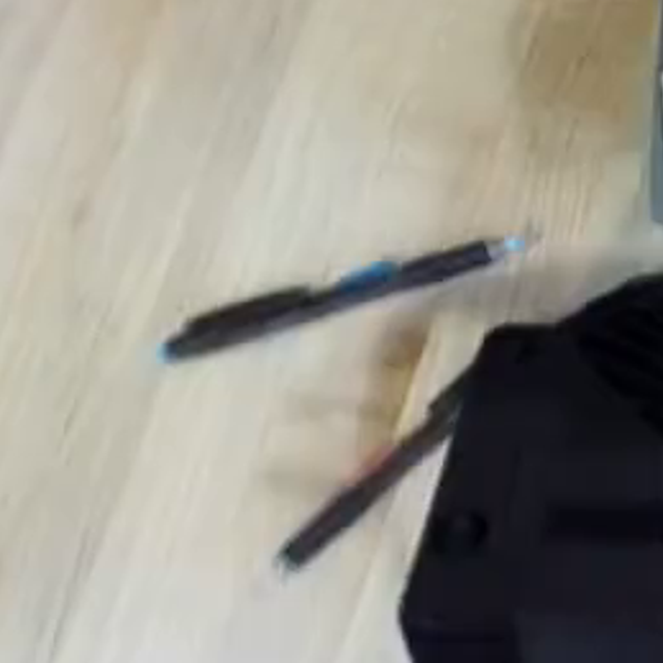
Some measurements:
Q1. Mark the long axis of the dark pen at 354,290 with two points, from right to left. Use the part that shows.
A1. 523,242 and 158,345

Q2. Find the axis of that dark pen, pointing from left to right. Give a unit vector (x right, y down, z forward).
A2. (0.91, -0.26, -0.31)

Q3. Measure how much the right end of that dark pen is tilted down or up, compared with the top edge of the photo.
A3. Up by 16°

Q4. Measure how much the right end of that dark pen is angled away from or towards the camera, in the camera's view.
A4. Towards by 17°

